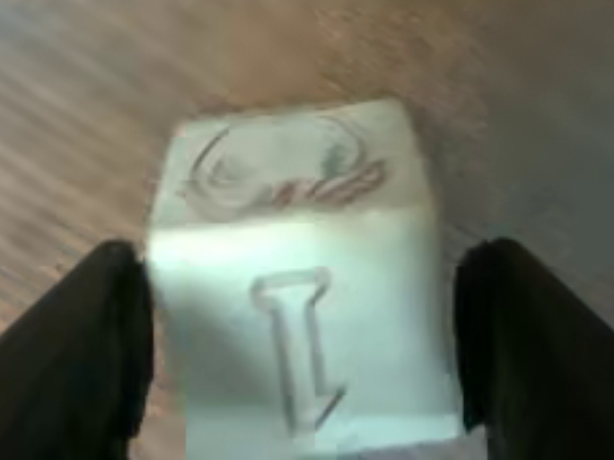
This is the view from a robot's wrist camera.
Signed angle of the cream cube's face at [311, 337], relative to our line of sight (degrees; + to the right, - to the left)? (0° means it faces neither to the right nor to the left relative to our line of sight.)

0

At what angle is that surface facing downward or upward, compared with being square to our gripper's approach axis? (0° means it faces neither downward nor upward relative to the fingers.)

Upward by 15 degrees.

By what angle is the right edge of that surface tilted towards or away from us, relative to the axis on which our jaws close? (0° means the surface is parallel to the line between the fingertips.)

0 degrees.

